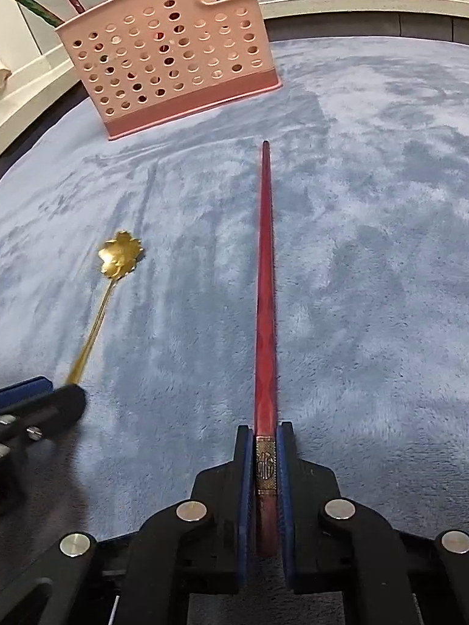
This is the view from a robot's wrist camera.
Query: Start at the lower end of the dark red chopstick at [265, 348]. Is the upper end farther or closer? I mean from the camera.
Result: Farther
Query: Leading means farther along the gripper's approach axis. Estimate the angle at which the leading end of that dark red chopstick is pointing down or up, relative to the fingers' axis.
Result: 42° up
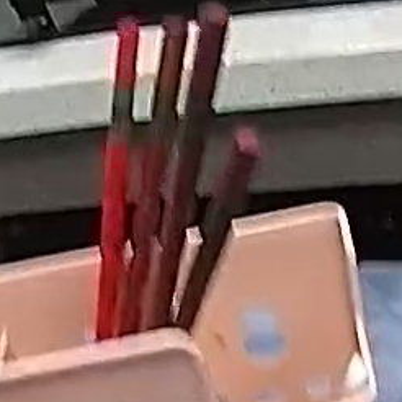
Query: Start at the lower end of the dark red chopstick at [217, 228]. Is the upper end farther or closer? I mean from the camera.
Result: Closer
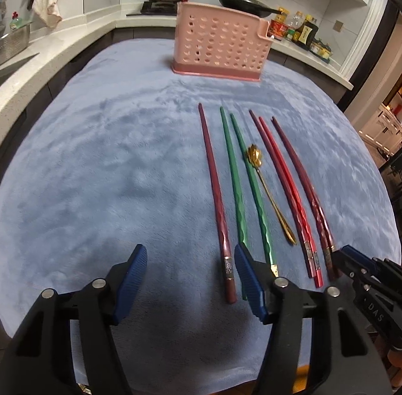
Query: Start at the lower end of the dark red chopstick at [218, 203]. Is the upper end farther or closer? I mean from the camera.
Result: Farther
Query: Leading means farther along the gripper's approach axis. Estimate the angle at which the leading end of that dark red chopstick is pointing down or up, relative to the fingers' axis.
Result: 48° up
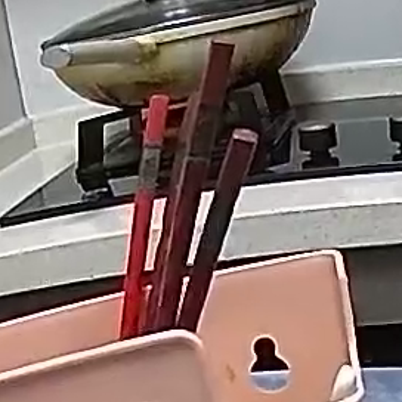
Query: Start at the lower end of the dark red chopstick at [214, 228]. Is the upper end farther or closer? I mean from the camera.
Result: Closer
